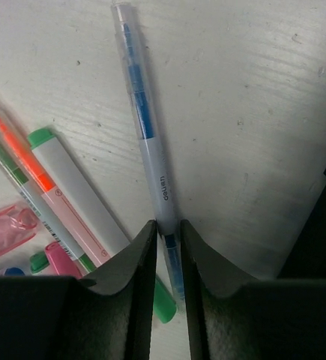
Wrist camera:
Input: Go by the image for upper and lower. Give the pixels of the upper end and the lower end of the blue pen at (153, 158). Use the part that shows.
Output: (121, 3) and (182, 299)
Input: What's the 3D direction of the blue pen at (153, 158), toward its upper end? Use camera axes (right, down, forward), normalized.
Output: (-0.19, -0.94, -0.27)
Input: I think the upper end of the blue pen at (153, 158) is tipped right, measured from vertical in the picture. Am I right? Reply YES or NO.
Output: NO
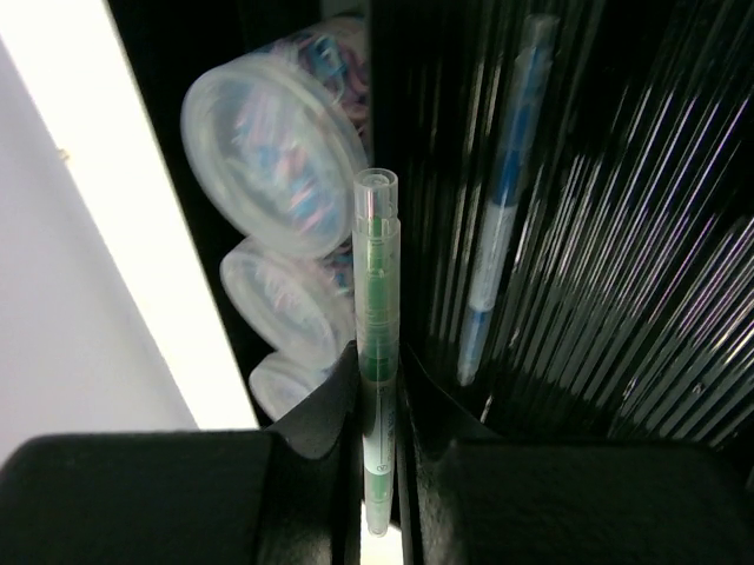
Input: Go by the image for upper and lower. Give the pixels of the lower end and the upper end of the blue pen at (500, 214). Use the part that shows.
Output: (462, 385) and (543, 16)
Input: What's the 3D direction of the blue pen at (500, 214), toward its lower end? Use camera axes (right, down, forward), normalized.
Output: (0.00, 0.74, 0.67)
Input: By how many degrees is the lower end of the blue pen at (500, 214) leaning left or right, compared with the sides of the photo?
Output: 12 deg left.
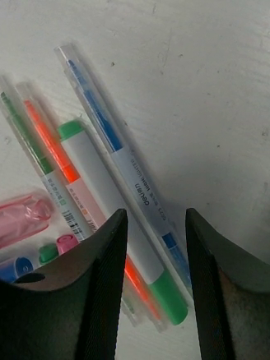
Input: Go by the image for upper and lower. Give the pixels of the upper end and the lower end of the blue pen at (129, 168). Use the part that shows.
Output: (61, 45) and (195, 286)
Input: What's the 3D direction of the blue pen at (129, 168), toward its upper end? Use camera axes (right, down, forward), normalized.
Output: (-0.48, -0.86, -0.19)
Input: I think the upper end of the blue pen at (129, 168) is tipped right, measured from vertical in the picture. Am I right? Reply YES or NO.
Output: NO
